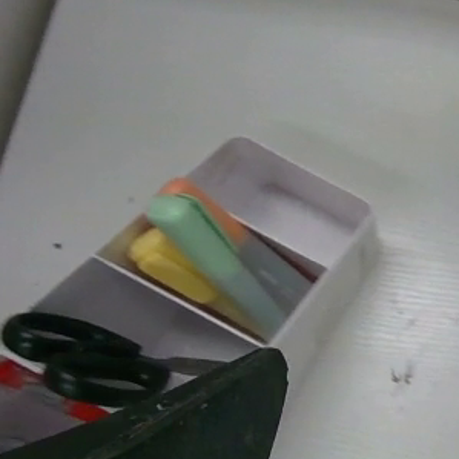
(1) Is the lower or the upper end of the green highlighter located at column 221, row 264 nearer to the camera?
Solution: Upper
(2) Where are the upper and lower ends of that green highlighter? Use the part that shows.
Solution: column 160, row 193 and column 277, row 330
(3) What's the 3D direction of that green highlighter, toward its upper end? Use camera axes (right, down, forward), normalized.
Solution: (-0.49, -0.67, -0.55)
